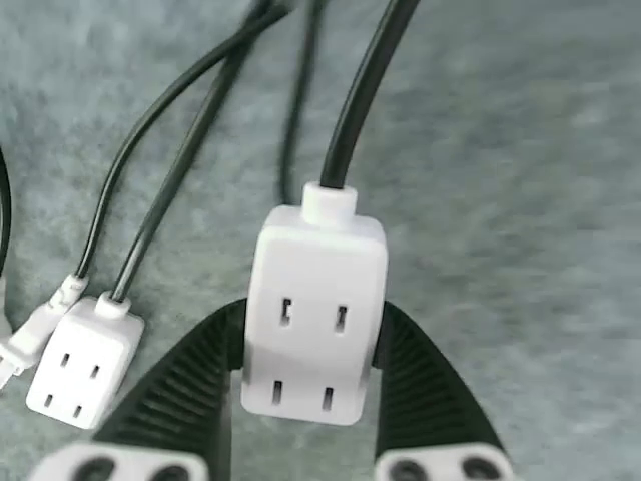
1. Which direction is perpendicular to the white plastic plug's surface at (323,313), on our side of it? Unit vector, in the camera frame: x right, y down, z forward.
x=0.00, y=0.22, z=-0.98
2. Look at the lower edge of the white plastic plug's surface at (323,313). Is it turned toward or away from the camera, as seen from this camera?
Away
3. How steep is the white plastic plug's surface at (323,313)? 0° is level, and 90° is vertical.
7°
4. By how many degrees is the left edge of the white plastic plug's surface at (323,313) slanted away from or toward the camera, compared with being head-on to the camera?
0°
